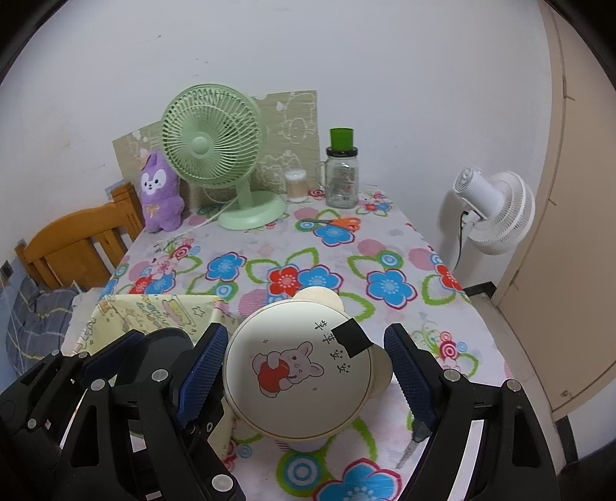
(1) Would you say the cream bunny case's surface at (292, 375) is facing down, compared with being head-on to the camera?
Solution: No
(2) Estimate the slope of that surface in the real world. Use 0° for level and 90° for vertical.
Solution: 13°
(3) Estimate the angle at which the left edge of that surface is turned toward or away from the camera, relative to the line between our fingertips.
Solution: 5° away from the camera
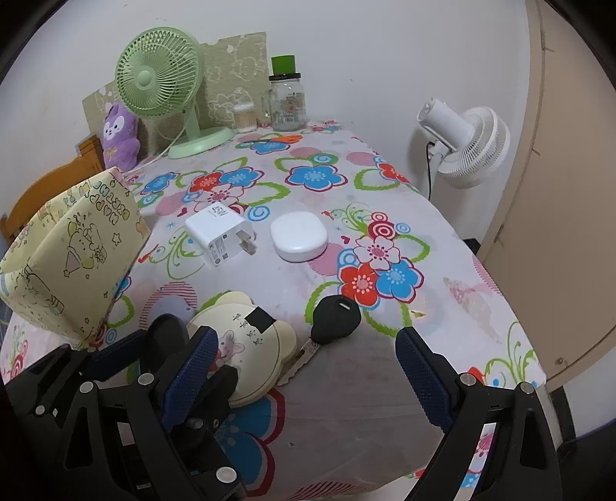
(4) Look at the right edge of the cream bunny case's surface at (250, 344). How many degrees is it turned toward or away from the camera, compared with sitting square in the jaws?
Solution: 4° toward the camera
